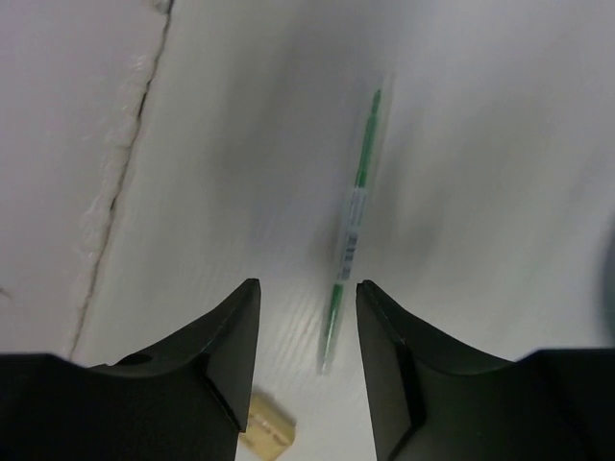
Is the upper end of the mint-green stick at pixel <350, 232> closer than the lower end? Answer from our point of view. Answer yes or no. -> Yes
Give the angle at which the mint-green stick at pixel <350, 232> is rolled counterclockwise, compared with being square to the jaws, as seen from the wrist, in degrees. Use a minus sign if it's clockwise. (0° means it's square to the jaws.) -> -13
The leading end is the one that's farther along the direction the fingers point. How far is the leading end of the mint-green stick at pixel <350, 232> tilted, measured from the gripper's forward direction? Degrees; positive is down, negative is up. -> -52
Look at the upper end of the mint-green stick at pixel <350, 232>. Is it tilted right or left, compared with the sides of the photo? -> Right
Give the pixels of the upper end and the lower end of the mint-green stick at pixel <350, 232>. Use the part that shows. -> <379, 89> and <321, 373>
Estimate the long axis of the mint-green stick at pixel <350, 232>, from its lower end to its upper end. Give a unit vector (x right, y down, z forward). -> (0.18, -0.97, -0.18)
